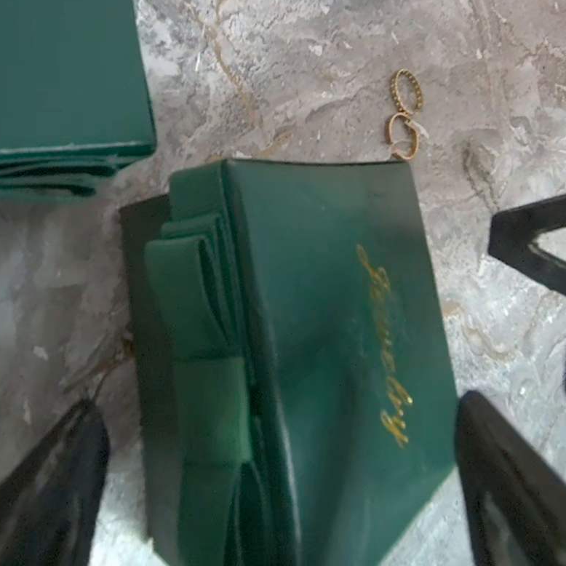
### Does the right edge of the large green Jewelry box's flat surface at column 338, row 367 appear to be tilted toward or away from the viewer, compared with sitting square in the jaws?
Away.

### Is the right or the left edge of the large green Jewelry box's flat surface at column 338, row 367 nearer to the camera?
Left.

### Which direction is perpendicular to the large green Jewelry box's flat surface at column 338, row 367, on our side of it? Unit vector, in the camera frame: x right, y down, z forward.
x=0.75, y=-0.08, z=-0.65

